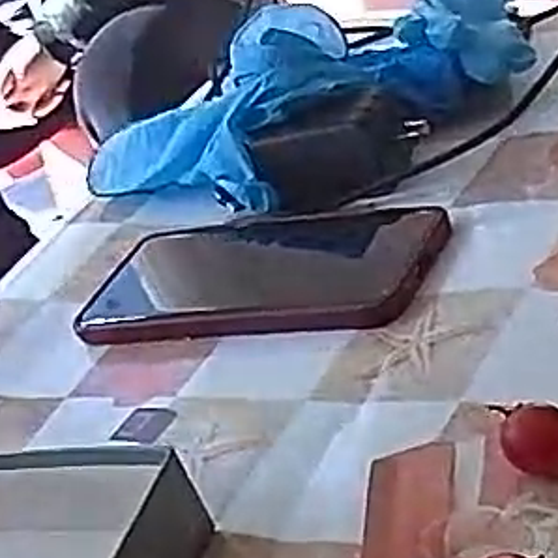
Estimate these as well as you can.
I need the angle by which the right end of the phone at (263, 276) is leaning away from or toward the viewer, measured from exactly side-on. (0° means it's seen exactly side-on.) toward the viewer by 32 degrees
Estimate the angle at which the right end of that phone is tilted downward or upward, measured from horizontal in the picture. upward by 7 degrees
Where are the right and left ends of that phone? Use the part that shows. (455, 257) and (71, 305)
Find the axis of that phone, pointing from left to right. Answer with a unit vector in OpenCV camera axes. x=0.86, y=-0.09, z=-0.50
